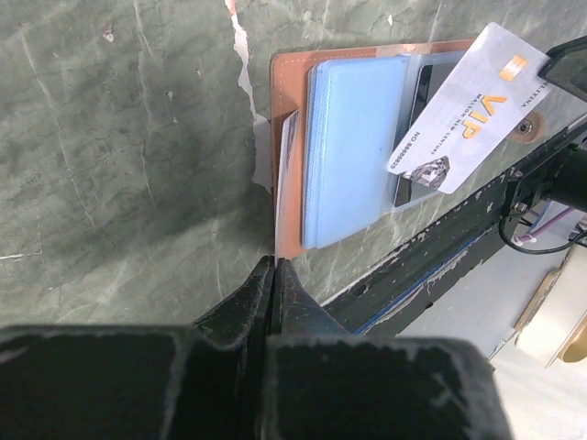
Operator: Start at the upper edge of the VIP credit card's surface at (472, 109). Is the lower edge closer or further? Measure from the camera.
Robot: further
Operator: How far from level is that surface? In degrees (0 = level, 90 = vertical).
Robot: 37°
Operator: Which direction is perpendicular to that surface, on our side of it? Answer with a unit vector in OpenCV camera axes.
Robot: (0.01, 0.66, -0.75)
